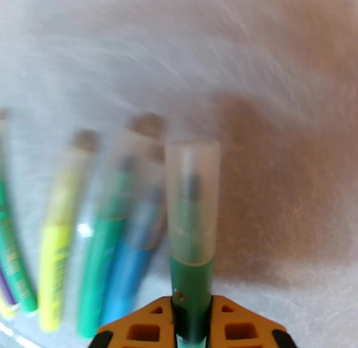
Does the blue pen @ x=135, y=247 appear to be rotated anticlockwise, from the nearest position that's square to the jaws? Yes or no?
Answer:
No
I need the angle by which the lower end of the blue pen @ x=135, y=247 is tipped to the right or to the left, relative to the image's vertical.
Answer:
Left by 17 deg
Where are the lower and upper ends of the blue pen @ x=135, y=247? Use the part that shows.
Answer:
x=113, y=328 and x=162, y=164
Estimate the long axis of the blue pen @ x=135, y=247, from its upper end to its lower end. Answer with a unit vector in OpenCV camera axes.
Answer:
[-0.32, 0.95, 0.02]
